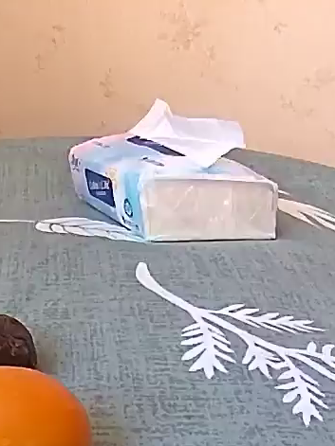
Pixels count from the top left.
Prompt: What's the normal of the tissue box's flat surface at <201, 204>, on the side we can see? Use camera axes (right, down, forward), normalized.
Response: (0.41, 0.21, -0.89)

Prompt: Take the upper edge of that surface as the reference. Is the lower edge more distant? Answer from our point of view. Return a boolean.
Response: true

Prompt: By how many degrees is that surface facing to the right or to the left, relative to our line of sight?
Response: to the right by 27°

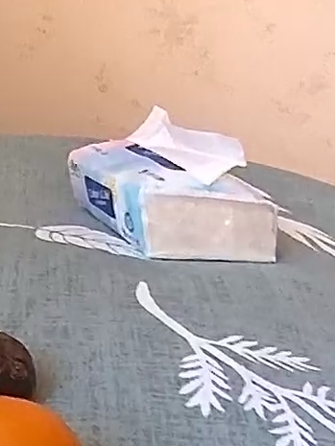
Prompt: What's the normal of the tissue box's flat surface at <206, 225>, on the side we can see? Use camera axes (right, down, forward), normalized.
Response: (0.40, 0.24, -0.88)

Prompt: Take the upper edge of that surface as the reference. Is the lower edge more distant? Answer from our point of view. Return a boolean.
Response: true

